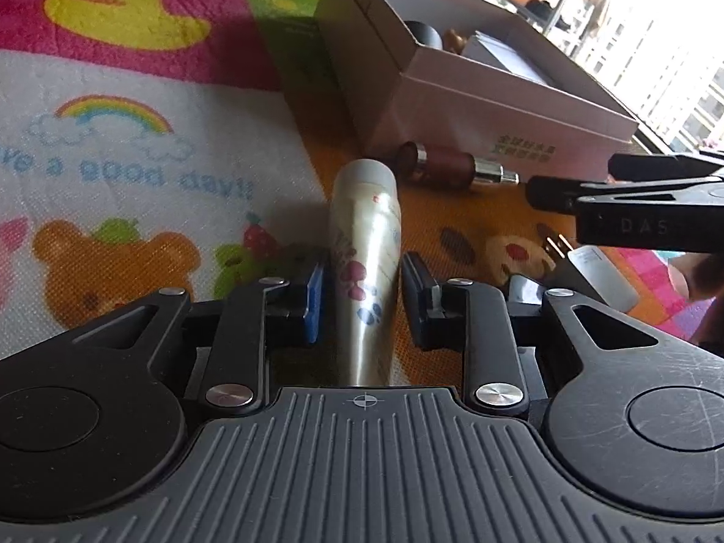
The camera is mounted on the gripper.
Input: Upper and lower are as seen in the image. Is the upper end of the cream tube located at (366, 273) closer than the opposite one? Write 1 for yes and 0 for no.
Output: 0
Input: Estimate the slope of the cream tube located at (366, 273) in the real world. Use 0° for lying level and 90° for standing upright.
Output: 5°
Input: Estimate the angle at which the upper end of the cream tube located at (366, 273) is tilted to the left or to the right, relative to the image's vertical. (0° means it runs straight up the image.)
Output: To the right by 1°
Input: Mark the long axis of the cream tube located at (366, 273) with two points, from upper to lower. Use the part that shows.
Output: (368, 158) and (363, 387)
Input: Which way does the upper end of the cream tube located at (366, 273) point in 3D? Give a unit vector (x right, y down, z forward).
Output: x=0.02, y=-0.80, z=0.60
